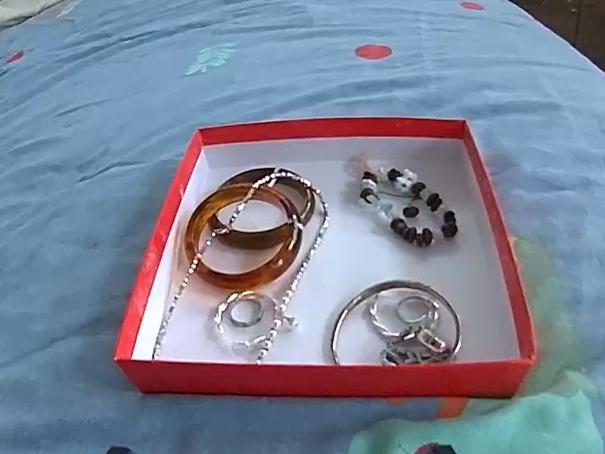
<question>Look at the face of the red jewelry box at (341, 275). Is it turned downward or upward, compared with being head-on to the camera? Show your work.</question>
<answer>Normal (right, down, forward): x=-0.12, y=-0.71, z=-0.69
Result: Up.</answer>
